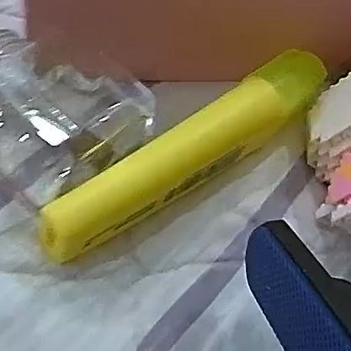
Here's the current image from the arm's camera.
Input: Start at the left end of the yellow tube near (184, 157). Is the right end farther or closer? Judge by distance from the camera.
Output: farther
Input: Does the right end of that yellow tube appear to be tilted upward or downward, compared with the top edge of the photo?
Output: up
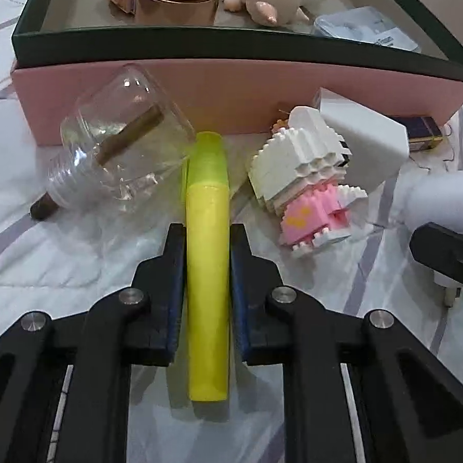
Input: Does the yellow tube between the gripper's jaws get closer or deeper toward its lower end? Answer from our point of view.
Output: closer
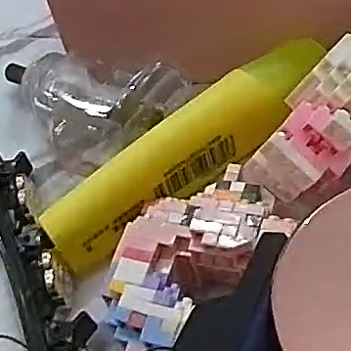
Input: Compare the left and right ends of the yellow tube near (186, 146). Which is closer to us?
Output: left
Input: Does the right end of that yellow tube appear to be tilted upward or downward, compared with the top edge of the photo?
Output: up
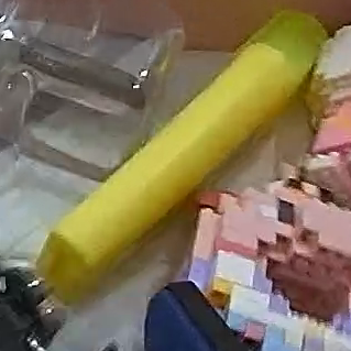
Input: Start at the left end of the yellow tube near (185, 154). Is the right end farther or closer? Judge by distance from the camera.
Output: farther
